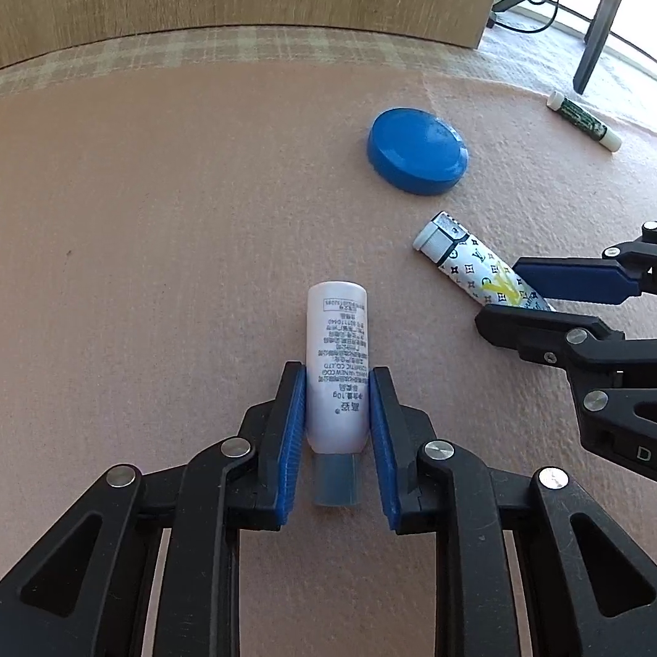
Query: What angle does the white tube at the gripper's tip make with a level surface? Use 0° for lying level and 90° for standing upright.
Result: 6°
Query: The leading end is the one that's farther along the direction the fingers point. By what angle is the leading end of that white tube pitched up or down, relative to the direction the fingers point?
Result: 56° up
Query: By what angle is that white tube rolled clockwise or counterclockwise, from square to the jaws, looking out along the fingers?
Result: 2° counterclockwise
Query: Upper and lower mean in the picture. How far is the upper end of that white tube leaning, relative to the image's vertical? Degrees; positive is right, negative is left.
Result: -2
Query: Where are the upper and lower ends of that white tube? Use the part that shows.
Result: (333,281) and (340,506)
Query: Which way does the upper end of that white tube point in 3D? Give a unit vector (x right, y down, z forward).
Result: [-0.03, -0.98, 0.19]
